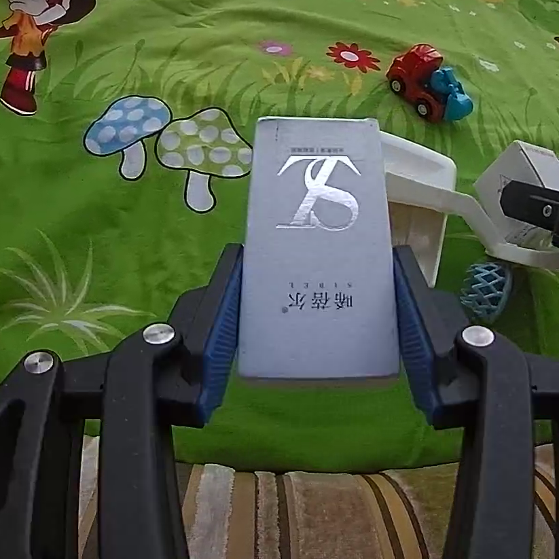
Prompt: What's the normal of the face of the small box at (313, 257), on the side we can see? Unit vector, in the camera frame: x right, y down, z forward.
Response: (-0.07, -0.25, -0.97)

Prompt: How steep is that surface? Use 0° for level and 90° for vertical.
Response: 11 deg.

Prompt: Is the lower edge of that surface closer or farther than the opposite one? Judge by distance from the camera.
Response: Closer.

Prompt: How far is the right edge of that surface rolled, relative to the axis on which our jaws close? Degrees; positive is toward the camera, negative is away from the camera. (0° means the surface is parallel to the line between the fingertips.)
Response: 0

